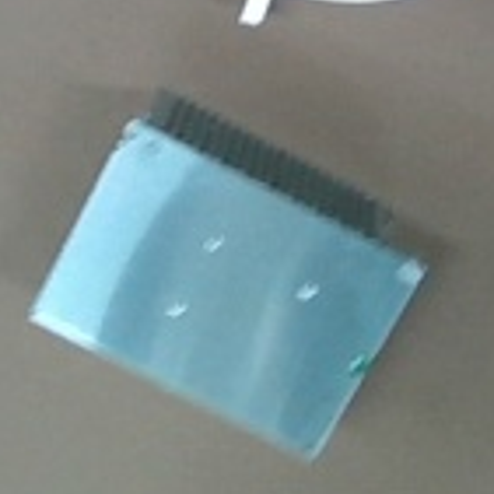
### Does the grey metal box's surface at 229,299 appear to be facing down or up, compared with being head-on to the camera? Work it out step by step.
Normal (right, down, forward): (-0.10, 0.48, -0.87)
Result: Down

